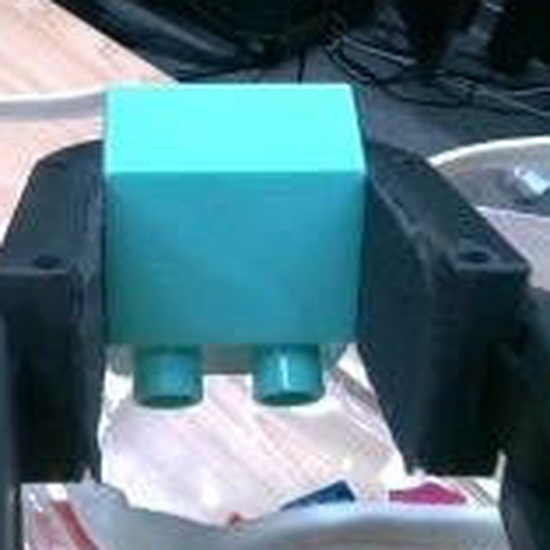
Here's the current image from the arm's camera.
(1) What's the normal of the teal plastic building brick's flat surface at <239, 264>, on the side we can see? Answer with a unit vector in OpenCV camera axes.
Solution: (0.15, 0.30, -0.94)
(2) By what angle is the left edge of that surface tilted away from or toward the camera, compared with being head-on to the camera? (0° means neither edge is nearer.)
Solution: Toward by 7 deg
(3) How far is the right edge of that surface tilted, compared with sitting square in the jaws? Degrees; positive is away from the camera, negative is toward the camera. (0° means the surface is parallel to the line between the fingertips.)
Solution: 0
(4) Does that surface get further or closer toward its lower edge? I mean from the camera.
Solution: Further
